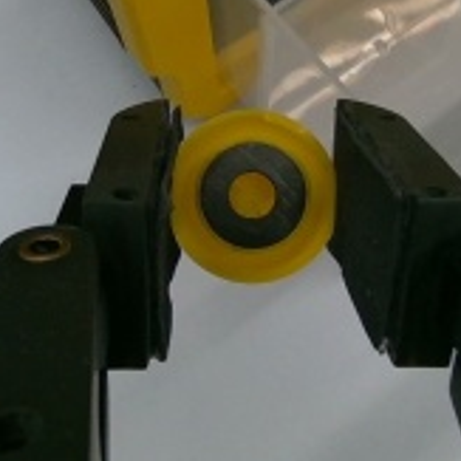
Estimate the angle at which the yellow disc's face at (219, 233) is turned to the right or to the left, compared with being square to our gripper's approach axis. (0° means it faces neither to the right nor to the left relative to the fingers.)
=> left by 5°
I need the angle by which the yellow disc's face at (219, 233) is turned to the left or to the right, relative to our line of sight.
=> left by 4°
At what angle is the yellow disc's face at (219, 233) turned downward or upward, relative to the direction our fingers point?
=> up by 19°
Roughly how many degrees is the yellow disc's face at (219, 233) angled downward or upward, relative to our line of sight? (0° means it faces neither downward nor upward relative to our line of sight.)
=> down by 6°
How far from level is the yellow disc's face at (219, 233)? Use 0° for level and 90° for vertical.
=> 22°
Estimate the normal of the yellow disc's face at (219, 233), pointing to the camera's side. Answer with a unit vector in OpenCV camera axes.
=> (-0.05, 0.09, -0.99)
